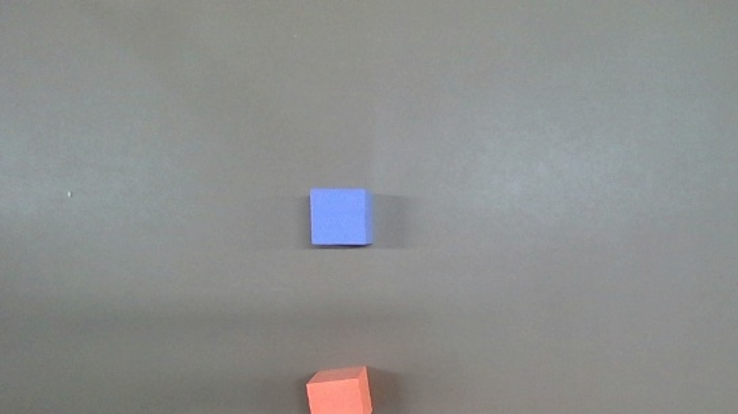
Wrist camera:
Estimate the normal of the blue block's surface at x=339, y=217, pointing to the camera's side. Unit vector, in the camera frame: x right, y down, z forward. x=-0.14, y=-0.03, z=-0.99
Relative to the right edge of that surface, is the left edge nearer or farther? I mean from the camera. farther
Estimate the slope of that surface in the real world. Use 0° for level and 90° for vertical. 0 degrees
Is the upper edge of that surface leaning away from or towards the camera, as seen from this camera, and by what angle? 0 degrees
